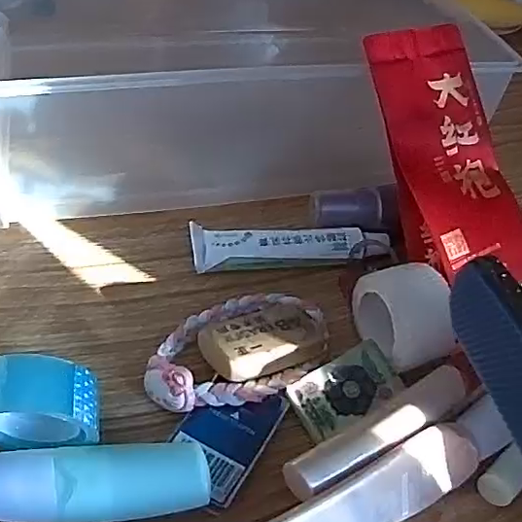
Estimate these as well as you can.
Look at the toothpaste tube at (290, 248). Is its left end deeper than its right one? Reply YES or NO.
NO
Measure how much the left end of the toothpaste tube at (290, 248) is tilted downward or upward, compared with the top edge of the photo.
4 degrees downward
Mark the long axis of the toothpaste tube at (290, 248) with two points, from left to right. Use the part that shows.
(189, 254) and (390, 239)
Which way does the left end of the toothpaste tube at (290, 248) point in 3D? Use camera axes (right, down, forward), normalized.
(-0.98, 0.06, -0.21)
